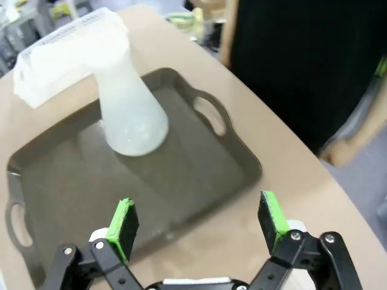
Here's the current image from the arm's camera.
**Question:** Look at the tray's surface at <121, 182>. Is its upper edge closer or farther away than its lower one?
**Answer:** Farther away

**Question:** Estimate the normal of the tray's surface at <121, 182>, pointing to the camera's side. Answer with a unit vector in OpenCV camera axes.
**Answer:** (-0.04, -0.49, -0.87)

